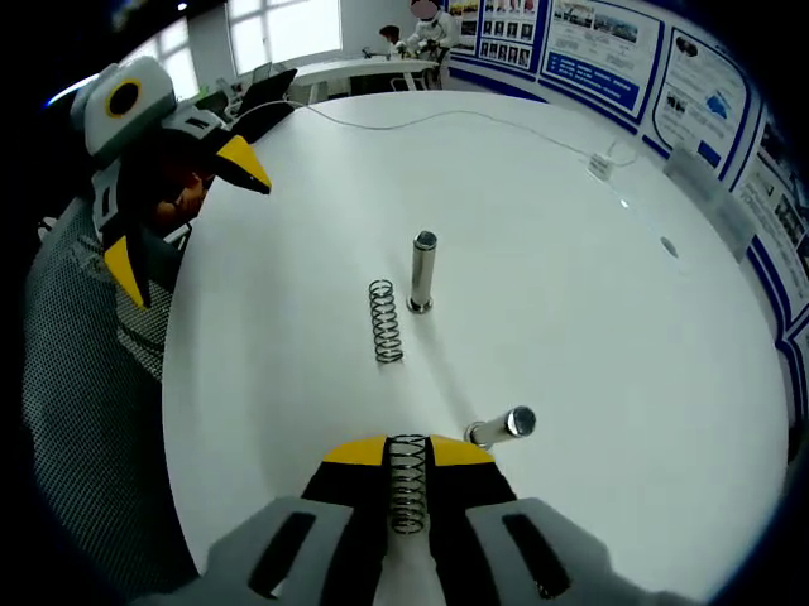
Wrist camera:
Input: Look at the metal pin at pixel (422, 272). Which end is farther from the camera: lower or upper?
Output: Lower
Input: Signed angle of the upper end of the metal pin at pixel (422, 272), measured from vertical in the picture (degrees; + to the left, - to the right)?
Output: -4
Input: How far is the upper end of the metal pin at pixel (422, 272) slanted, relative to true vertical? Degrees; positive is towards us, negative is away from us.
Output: 1
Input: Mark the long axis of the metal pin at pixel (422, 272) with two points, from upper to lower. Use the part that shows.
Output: (425, 231) and (419, 313)
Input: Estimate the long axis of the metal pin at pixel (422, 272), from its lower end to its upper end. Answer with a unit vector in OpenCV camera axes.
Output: x=-0.01, y=-0.53, z=-0.84
